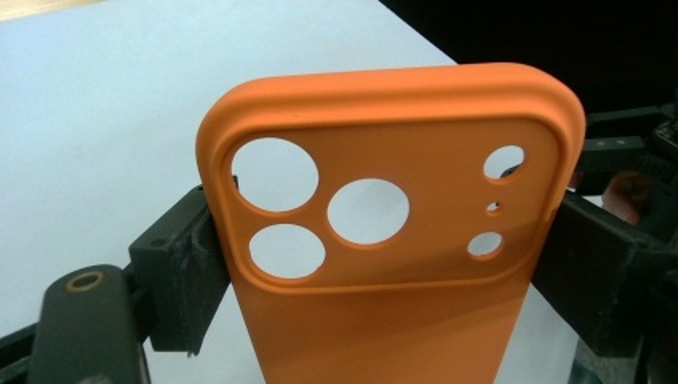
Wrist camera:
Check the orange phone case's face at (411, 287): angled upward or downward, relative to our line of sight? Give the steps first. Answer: Normal (right, down, forward): (0.00, 0.48, -0.88)
Result: Downward.
